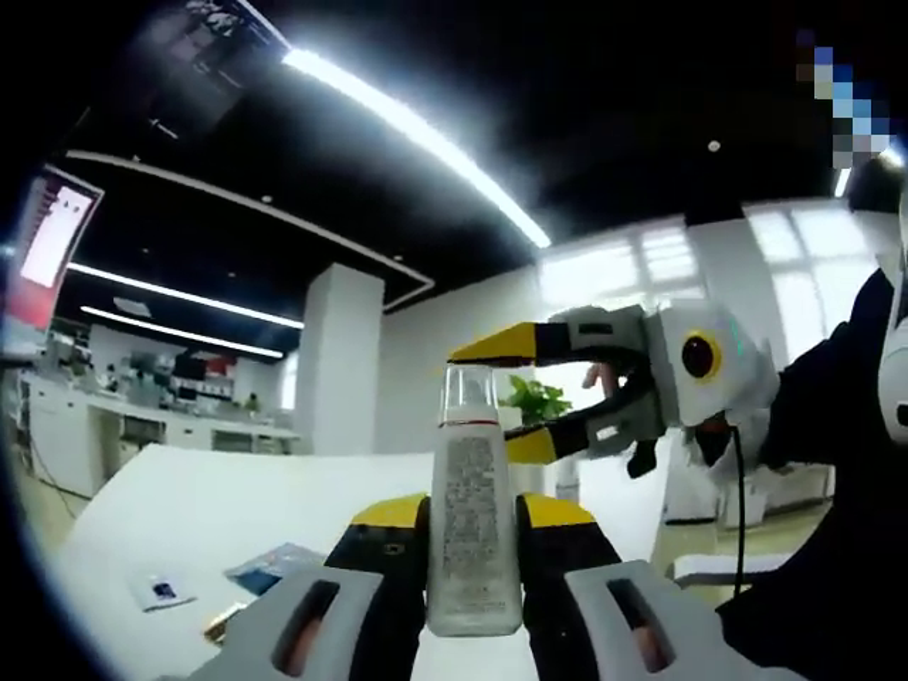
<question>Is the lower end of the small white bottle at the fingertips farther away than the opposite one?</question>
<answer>no</answer>
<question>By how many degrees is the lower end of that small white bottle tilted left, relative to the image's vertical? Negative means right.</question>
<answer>-1</answer>
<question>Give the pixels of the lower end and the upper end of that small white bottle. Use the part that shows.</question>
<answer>(x=473, y=636) and (x=469, y=366)</answer>
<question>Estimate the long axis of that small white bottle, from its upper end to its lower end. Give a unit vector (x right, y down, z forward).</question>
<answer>(-0.03, 0.51, -0.86)</answer>
